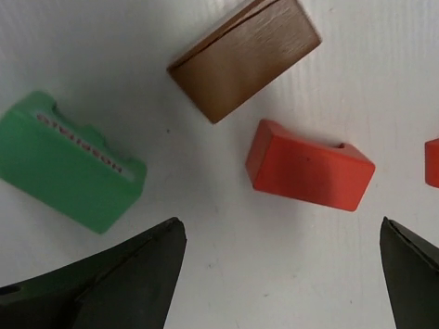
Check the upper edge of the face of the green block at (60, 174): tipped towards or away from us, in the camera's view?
Towards

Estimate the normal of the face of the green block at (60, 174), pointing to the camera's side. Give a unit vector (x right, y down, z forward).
(0.10, 0.37, -0.92)

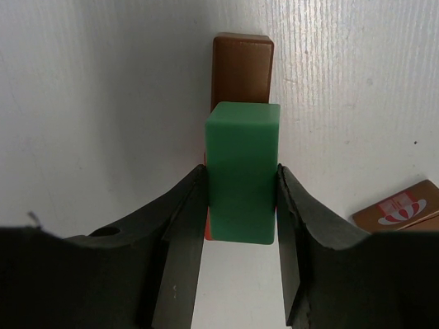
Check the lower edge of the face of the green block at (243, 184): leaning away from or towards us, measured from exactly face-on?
Away

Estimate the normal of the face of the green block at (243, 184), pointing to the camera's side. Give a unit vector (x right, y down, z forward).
(-0.17, 0.41, -0.89)

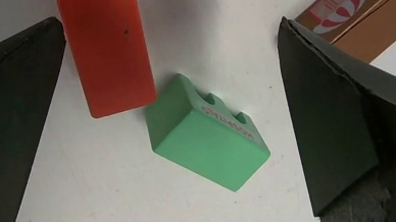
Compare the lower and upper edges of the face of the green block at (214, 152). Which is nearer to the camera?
Upper

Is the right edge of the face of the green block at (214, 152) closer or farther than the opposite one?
Farther

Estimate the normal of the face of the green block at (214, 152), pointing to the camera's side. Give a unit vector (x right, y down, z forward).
(0.29, 0.58, -0.76)

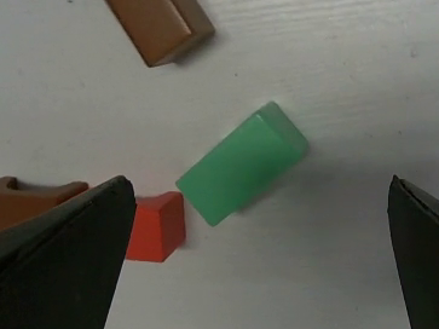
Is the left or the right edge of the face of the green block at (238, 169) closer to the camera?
Right

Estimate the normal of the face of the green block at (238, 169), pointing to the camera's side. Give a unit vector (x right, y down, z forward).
(-0.34, 0.26, -0.90)

